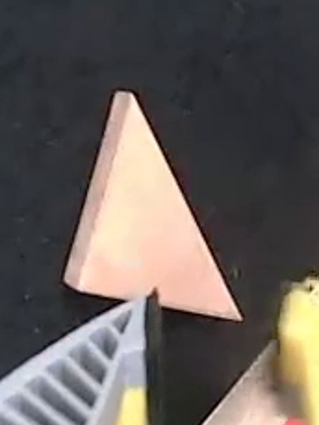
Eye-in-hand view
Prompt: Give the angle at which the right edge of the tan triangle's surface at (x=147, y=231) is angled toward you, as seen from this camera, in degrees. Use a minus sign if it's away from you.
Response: -27

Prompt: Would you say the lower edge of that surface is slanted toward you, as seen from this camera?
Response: no

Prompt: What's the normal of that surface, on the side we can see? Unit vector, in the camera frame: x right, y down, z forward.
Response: x=0.46, y=0.12, z=-0.88

